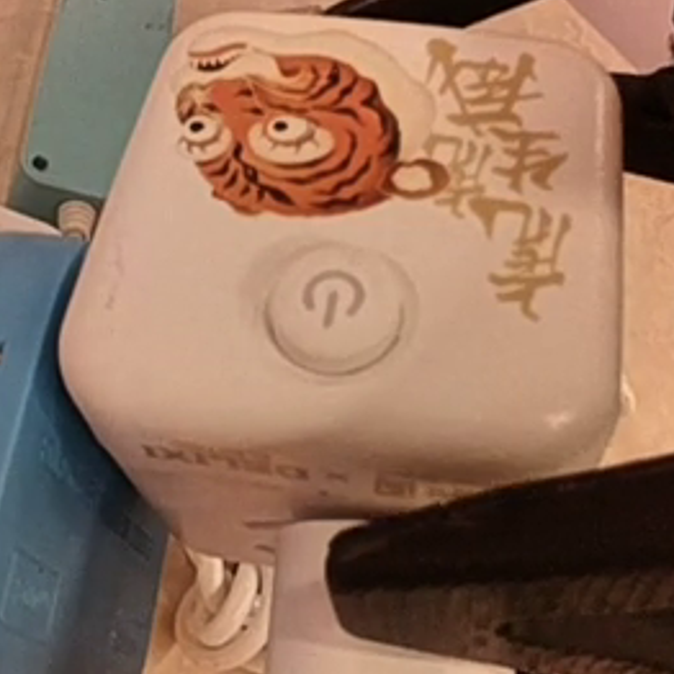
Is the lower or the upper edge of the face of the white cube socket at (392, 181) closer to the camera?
lower
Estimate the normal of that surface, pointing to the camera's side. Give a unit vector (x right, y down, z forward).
[-0.06, -0.46, -0.89]
